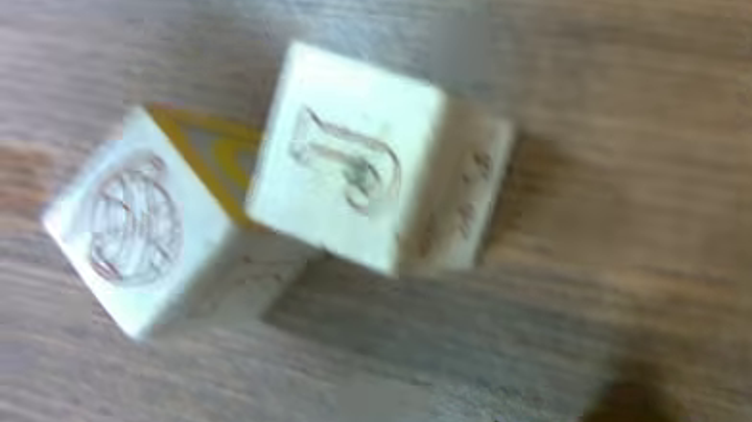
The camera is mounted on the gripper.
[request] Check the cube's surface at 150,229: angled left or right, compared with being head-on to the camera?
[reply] left
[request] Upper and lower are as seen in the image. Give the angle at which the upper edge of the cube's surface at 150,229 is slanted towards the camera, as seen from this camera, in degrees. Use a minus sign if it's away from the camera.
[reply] -1
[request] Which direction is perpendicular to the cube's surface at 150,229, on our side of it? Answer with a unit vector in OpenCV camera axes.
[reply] x=-0.52, y=-0.04, z=-0.85
